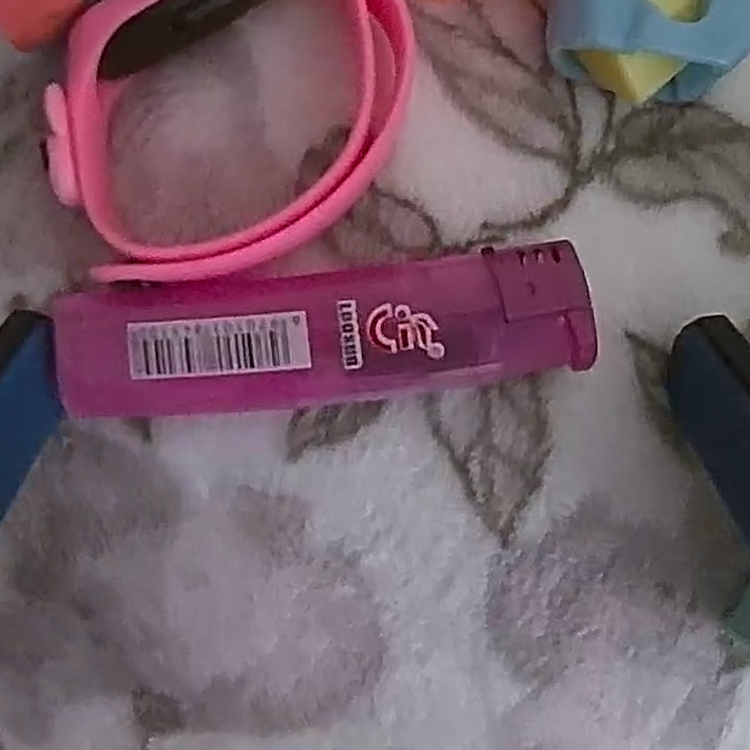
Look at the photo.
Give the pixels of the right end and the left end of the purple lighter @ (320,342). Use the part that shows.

(593,298) and (45,365)

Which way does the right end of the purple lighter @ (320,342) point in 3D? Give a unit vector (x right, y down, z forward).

[0.99, -0.14, -0.01]

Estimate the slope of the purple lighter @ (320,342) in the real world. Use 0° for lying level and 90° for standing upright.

2°

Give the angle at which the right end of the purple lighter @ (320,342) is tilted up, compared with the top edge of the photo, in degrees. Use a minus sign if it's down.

7

